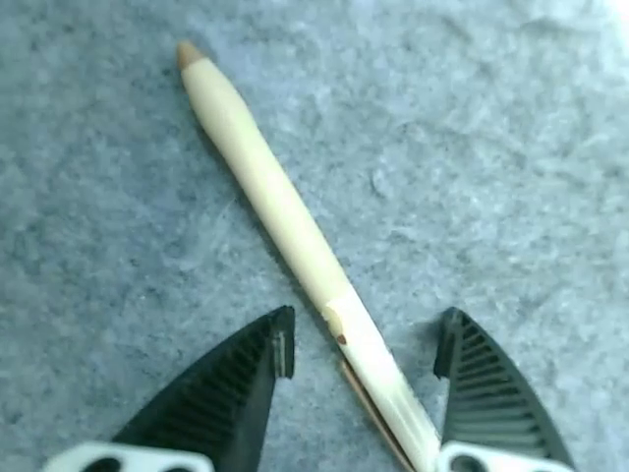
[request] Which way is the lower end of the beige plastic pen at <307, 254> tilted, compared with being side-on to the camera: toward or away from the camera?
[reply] Away from the camera.
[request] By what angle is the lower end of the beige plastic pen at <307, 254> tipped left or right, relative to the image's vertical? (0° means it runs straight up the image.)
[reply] 31 deg right.
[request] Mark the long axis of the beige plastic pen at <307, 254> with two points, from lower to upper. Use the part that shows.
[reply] <436, 469> and <180, 43>
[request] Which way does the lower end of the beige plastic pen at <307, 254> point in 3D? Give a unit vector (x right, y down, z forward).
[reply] [0.50, 0.85, 0.16]
